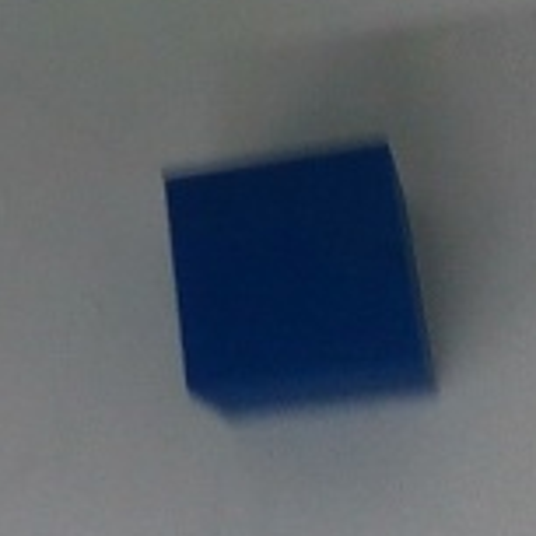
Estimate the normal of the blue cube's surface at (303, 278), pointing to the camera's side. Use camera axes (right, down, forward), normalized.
(-0.13, -0.17, -0.98)

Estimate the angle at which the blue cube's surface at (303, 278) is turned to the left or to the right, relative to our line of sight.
To the left by 6°

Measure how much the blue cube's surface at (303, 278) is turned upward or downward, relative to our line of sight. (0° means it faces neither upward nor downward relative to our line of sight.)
Upward by 9°

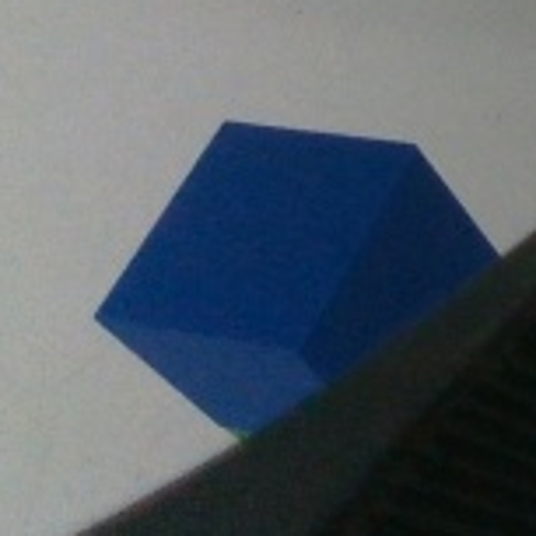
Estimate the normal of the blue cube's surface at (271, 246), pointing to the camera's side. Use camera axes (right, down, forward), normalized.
(-0.46, -0.46, -0.76)

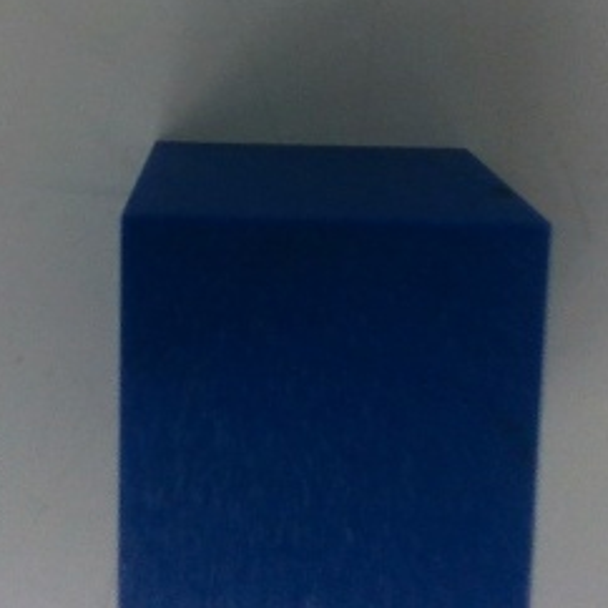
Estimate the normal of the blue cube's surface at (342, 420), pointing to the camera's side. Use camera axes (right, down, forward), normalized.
(0.08, 0.25, -0.96)

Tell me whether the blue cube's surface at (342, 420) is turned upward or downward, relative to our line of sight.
Downward

